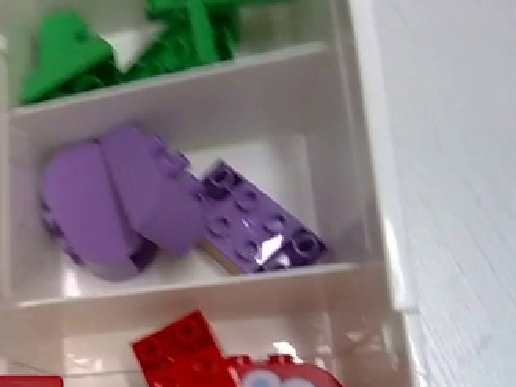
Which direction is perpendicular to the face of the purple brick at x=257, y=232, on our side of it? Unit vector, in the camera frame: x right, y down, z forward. x=0.05, y=-0.42, z=-0.91
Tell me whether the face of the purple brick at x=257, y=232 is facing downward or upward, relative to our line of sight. Upward
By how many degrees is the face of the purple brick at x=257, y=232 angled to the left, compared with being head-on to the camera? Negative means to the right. -4
